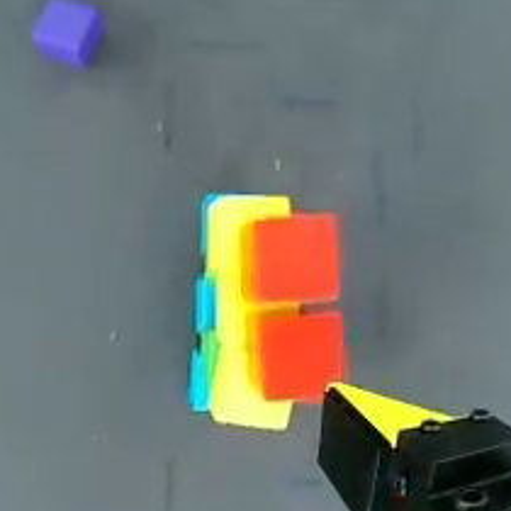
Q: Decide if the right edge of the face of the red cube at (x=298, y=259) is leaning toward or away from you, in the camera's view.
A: away from me
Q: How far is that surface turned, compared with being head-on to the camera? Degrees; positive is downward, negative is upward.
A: -4
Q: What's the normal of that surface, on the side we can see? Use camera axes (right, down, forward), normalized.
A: [0.18, -0.07, -0.98]
